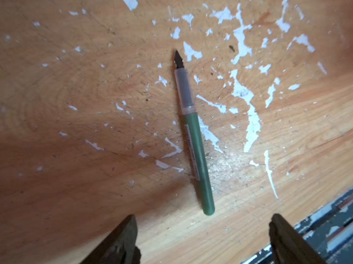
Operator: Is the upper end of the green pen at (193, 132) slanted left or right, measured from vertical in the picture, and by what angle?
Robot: 12 degrees left
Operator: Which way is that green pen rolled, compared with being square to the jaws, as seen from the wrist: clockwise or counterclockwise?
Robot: counterclockwise
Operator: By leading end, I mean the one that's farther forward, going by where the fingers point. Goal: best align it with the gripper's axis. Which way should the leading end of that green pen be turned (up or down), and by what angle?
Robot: turn it 71 degrees down
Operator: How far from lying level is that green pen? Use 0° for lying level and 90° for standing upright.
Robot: 0 degrees
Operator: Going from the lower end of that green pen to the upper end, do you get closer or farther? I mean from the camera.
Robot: closer
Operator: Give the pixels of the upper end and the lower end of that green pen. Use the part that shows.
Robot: (176, 50) and (210, 215)
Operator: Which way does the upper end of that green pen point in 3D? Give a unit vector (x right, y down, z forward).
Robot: (-0.23, -0.97, -0.12)
